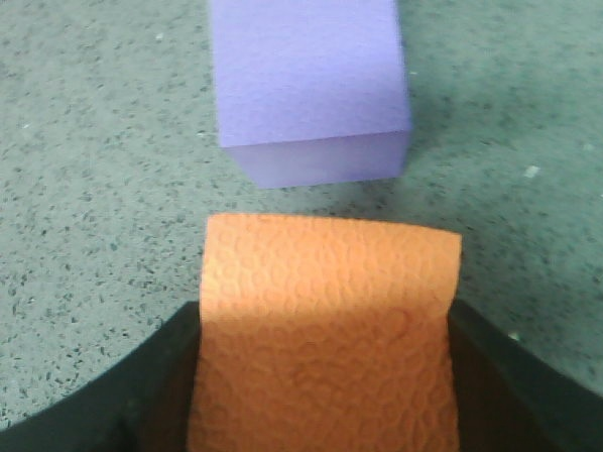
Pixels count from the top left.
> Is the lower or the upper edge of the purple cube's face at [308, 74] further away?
Upper.
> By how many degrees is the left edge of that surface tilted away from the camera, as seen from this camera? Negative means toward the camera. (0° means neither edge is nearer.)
9
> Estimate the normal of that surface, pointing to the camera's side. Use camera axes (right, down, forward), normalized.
(-0.16, -0.16, -0.97)
